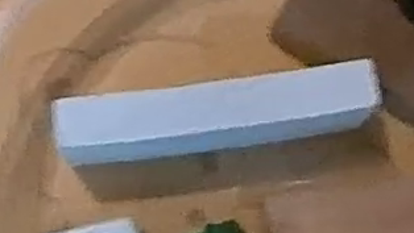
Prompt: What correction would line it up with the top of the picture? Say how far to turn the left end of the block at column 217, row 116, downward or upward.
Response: turn it 9° upward

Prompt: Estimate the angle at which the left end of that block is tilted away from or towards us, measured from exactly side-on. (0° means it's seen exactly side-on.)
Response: 5° towards us

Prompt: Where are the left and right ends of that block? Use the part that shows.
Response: column 53, row 137 and column 379, row 88

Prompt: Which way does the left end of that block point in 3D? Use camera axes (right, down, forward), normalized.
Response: x=-0.99, y=0.15, z=-0.07

